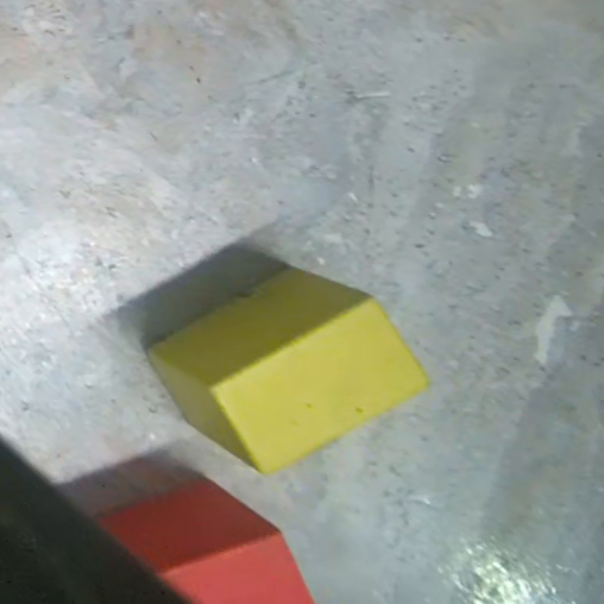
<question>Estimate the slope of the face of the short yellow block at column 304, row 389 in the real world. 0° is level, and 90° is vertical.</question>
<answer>1 deg</answer>
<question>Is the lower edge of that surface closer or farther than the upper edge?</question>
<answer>farther</answer>
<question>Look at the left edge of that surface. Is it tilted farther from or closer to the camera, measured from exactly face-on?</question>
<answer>closer</answer>
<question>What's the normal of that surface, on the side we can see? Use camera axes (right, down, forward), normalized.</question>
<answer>[0.64, 0.22, -0.74]</answer>
